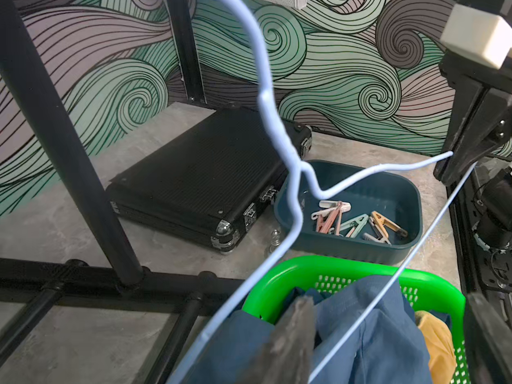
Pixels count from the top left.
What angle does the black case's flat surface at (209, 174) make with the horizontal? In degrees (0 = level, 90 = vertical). 1 degree
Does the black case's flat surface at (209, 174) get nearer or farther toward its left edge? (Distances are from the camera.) farther
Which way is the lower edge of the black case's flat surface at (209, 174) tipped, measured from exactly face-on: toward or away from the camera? toward the camera
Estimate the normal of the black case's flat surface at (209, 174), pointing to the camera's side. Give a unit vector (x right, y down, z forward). [-0.09, -0.70, -0.70]
